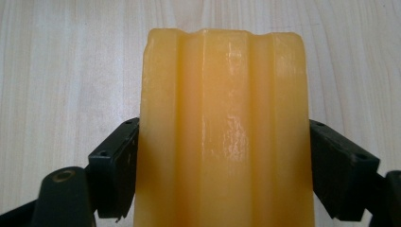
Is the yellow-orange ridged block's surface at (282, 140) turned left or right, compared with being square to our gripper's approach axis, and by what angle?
2° left

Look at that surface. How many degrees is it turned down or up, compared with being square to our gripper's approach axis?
26° up

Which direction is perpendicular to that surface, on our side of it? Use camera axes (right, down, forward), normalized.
x=-0.02, y=-0.14, z=-0.99

